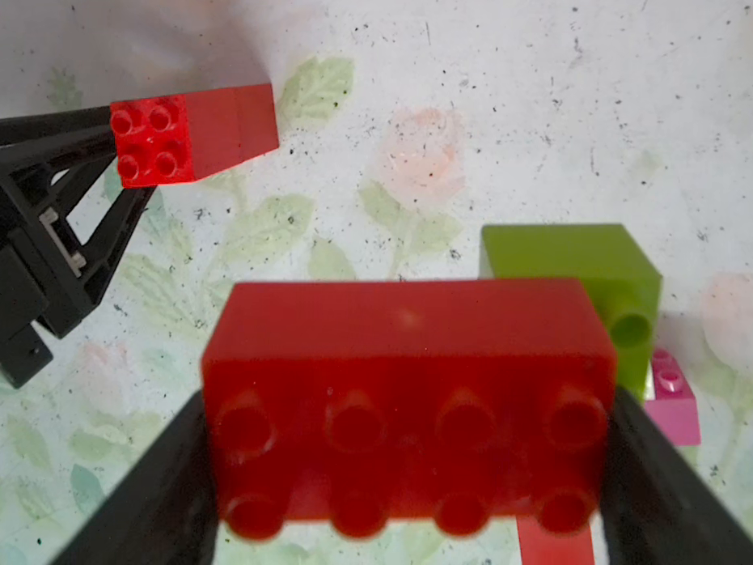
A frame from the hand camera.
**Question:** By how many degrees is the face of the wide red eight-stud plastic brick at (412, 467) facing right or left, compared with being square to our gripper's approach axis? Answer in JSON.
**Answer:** {"direction": "right", "degrees": 1}

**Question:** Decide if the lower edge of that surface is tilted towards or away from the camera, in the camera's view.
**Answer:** away

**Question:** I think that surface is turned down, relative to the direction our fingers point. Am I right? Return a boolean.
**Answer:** false

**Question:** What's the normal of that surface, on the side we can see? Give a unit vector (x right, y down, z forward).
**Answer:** [-0.04, 0.43, -0.90]

